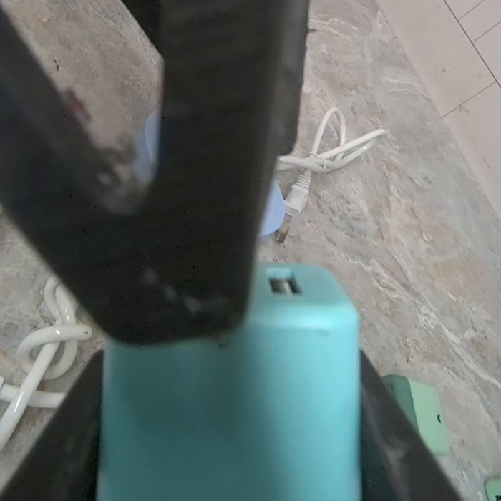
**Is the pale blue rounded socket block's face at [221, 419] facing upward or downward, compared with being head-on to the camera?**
Down.

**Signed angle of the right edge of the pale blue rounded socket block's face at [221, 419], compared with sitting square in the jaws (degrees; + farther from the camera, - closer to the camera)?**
-2

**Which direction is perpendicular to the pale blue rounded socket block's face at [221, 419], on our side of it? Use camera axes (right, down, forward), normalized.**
[0.05, 0.19, -0.98]

